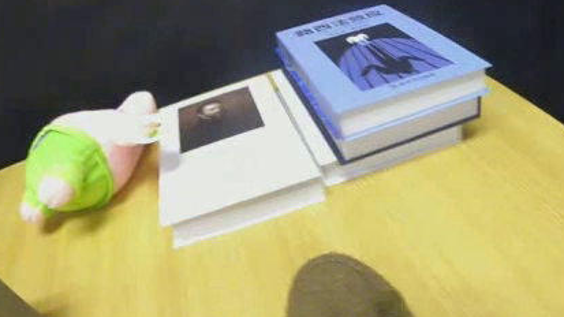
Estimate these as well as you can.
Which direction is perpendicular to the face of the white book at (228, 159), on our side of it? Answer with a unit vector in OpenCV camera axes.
[-0.25, -0.75, -0.61]
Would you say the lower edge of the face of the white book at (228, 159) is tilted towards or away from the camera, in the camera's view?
towards
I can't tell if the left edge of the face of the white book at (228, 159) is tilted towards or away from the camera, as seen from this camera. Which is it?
away
